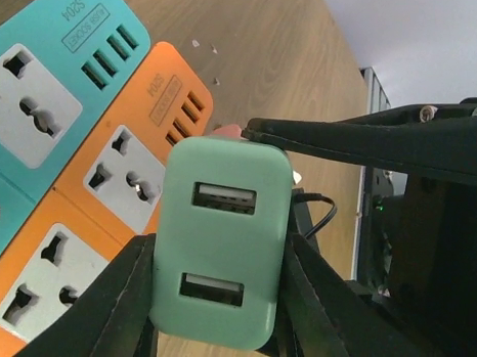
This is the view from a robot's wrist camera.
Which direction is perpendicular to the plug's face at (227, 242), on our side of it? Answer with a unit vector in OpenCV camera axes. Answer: x=-0.02, y=0.05, z=-1.00
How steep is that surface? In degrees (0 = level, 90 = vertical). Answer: 59°
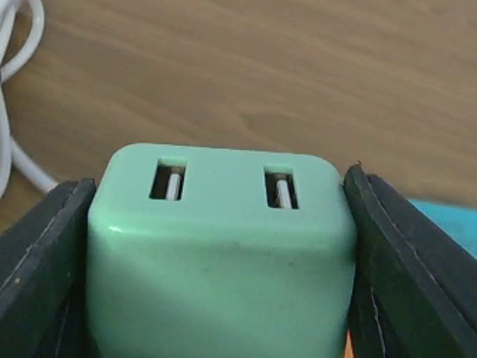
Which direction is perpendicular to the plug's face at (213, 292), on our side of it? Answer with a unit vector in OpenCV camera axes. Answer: x=0.03, y=0.47, z=-0.88
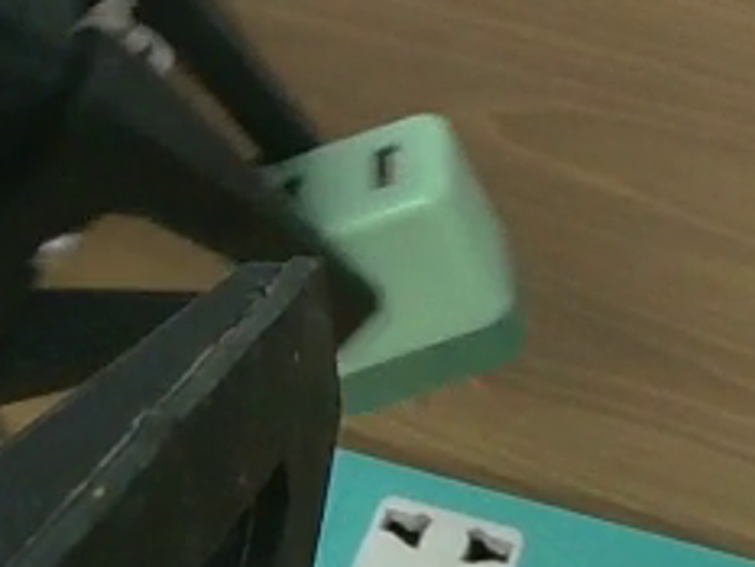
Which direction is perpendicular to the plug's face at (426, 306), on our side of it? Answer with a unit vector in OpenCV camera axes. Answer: x=0.05, y=0.67, z=-0.74
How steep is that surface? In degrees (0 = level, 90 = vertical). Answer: 81°
